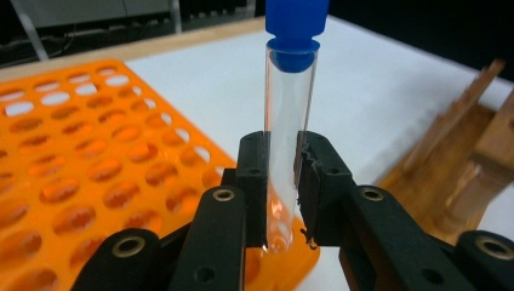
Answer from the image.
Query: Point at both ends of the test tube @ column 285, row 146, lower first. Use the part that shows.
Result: column 277, row 252 and column 292, row 39
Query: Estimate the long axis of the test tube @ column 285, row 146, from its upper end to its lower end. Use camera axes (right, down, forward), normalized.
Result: x=0.00, y=0.84, z=0.55
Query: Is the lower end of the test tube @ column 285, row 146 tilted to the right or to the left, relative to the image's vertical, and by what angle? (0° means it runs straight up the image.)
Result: 4 degrees left
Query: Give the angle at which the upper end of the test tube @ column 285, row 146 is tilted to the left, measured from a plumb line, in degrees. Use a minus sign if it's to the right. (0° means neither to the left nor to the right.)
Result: 7
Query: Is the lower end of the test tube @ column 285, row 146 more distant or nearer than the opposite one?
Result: more distant
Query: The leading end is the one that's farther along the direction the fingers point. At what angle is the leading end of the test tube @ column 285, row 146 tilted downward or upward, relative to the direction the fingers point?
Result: 74 degrees down
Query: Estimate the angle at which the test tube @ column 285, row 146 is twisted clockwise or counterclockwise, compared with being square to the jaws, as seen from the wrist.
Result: 0 degrees
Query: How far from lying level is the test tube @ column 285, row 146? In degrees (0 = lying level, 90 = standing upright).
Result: 79 degrees
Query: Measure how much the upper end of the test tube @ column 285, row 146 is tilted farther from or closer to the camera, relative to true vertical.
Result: 8 degrees farther
